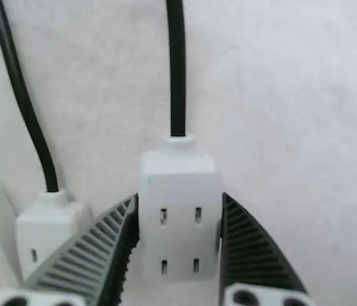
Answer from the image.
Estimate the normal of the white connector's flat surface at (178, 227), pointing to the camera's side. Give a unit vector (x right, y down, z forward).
(0.12, 0.28, -0.95)
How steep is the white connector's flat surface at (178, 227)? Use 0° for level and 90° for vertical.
7°.
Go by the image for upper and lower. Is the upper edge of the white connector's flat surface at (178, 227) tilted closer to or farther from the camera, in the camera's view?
Closer.
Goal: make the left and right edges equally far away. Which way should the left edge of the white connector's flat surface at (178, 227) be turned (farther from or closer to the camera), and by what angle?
Turn it farther from the camera by 8°.
